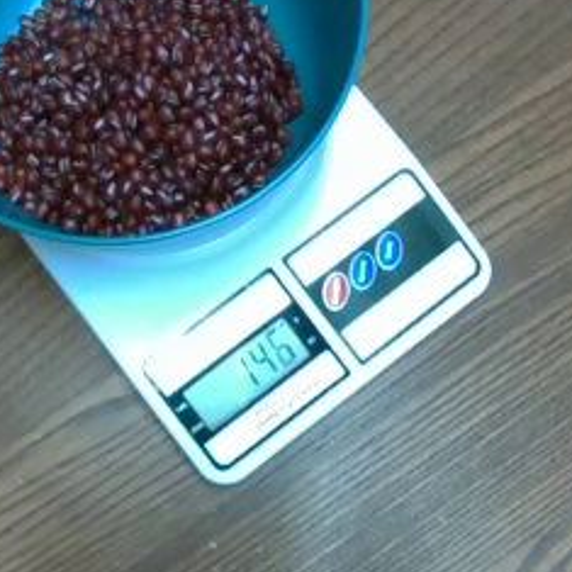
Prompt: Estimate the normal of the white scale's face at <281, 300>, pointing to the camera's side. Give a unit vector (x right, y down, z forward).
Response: [0.11, -0.15, -0.98]

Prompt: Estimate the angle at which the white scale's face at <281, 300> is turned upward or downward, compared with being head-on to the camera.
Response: 7 deg up.

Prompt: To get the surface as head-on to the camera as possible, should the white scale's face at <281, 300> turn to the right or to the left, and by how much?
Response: Turn it 6 deg left.

